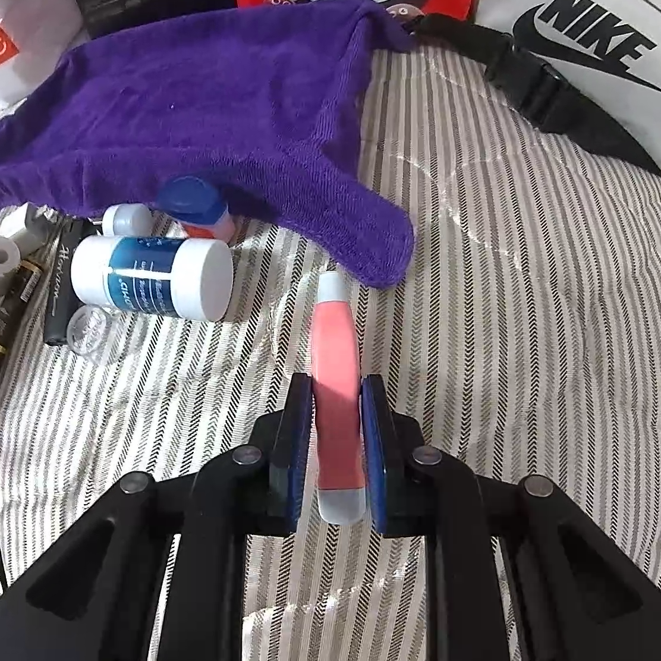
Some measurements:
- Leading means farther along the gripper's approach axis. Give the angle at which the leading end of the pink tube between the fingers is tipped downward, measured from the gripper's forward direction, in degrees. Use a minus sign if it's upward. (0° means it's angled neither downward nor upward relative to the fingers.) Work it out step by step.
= Ends: upper (327, 272); lower (346, 524)
Axis, lower to upper (right, down, forward): (-0.07, -0.93, 0.37)
Fingers: (0.02, -0.35, 0.93)
Result: -48
